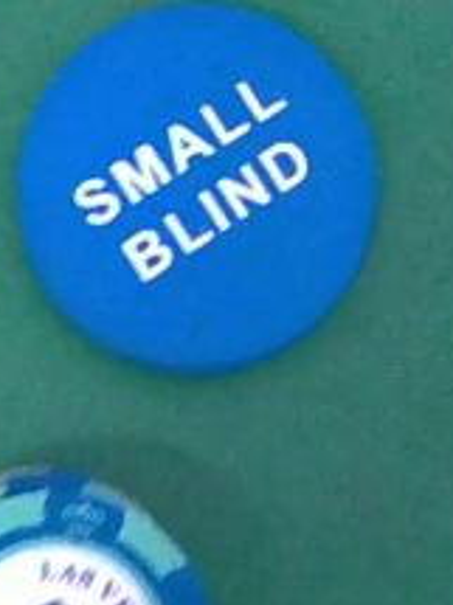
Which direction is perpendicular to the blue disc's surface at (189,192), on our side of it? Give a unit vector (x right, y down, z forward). [0.10, -0.29, -0.95]
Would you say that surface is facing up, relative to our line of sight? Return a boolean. true
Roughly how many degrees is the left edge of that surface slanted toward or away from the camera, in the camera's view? 4° toward
